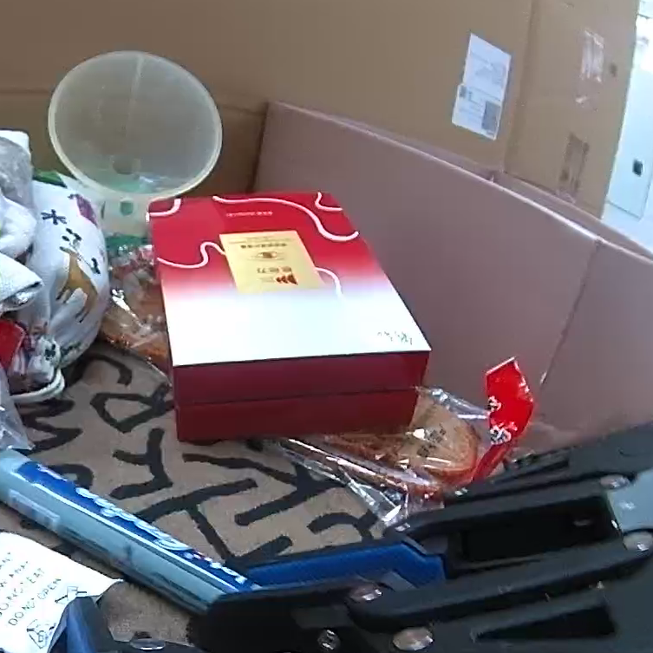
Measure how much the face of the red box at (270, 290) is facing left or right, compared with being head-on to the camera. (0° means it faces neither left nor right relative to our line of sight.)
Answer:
right by 5 degrees
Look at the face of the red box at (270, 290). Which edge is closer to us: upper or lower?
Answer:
the lower edge
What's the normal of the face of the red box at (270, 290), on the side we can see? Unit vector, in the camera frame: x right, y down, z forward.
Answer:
x=0.11, y=-0.80, z=-0.59
